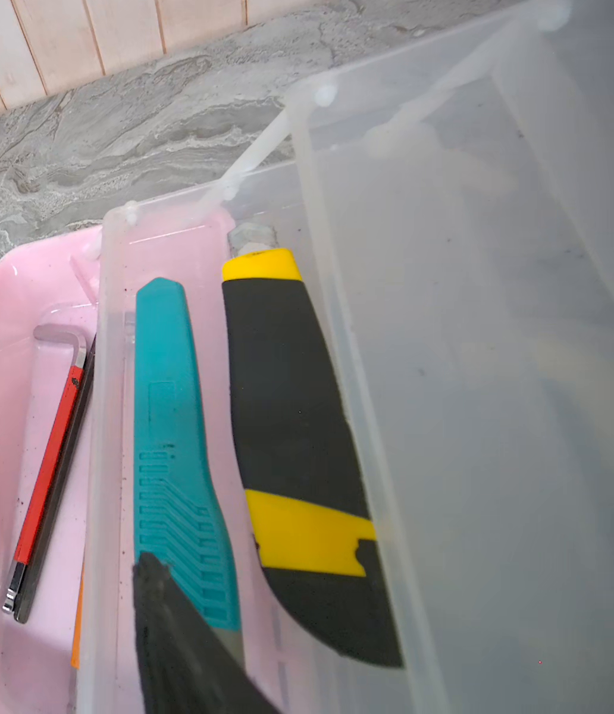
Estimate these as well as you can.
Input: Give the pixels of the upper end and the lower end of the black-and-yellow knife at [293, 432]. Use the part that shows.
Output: [254, 252] and [342, 658]
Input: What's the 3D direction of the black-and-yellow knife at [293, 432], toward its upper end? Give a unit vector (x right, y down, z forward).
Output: x=-0.19, y=-0.87, z=0.46
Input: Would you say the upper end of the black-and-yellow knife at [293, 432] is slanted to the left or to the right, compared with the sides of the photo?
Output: Left.
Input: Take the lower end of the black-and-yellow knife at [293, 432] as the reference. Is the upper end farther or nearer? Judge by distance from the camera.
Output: Farther.
